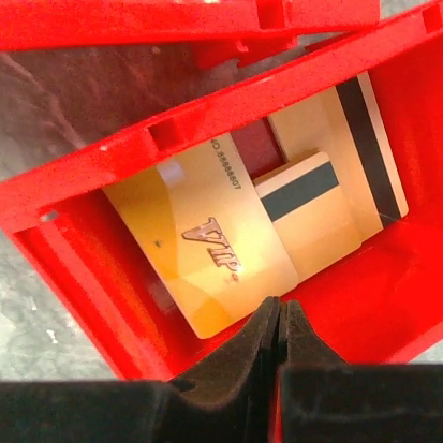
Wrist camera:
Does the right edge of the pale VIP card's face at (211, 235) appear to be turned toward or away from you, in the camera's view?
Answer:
Away from me.
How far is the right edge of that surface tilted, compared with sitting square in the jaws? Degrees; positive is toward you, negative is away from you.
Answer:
-23
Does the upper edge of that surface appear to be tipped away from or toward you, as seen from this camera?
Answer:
Toward me.
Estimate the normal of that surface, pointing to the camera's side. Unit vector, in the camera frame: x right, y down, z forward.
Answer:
x=0.23, y=0.19, z=-0.96
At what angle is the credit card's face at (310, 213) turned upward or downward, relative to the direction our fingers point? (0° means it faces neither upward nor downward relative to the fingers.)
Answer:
Upward by 34 degrees.
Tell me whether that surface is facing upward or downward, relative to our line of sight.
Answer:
Downward.
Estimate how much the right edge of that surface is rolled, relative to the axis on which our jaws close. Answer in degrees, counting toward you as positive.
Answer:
-26
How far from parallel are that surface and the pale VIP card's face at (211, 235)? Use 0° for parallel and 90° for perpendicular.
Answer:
3 degrees.
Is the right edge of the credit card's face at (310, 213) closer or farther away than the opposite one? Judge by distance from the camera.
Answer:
Farther away.
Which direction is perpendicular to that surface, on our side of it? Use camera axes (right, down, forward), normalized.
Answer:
x=0.27, y=0.20, z=-0.94
